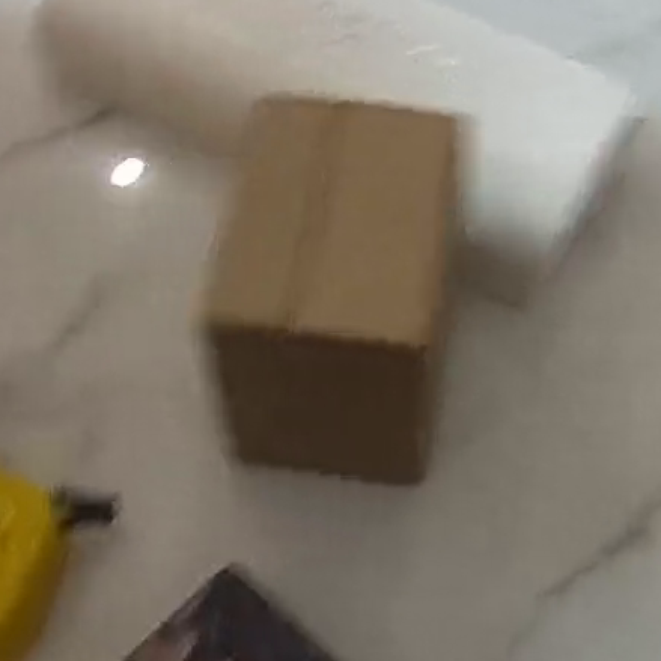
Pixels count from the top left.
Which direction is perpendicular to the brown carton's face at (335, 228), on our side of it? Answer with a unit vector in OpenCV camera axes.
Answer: x=-0.04, y=-0.53, z=-0.85
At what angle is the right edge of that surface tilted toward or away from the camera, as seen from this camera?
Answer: toward the camera by 3°
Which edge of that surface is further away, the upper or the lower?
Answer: the upper edge
